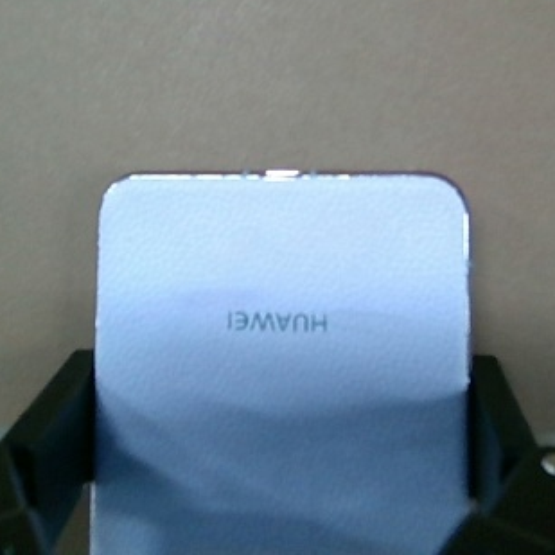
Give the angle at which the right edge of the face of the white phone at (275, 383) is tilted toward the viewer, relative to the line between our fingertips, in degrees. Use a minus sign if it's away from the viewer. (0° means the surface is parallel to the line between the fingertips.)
0
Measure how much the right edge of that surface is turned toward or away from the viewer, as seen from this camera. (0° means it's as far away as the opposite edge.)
Toward the viewer by 5°.
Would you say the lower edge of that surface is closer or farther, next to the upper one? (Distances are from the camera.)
Farther.
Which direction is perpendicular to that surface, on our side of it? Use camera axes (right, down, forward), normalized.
(-0.08, 0.09, -0.99)
